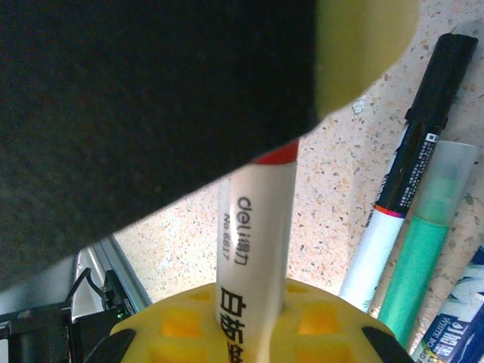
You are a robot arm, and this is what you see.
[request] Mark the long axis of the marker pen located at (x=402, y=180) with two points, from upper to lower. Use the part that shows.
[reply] (x=461, y=34) and (x=351, y=304)
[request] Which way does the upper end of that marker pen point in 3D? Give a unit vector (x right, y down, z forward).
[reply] (0.24, -0.94, -0.26)
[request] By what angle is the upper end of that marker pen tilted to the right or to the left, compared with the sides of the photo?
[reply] Right by 22 degrees
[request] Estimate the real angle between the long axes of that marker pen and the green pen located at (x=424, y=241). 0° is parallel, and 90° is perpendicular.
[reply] 4 degrees
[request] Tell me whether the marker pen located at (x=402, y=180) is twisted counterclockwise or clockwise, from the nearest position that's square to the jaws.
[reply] CW
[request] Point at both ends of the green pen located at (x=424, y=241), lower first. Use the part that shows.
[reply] (x=389, y=338) and (x=459, y=143)
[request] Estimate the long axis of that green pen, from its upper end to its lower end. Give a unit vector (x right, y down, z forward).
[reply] (-0.20, 0.96, 0.20)
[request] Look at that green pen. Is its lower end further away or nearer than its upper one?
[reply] Further away
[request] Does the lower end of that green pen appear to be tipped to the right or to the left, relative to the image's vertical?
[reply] Left
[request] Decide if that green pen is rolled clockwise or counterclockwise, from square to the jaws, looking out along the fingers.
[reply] CW
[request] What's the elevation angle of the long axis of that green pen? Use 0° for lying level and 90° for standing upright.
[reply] 0 degrees
